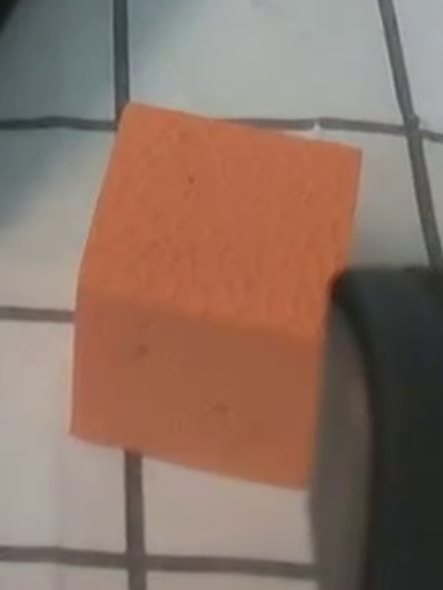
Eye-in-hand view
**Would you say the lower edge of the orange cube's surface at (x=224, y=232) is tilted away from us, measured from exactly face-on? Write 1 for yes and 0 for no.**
0

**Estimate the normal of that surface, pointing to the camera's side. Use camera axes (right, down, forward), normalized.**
(0.06, -0.62, -0.78)

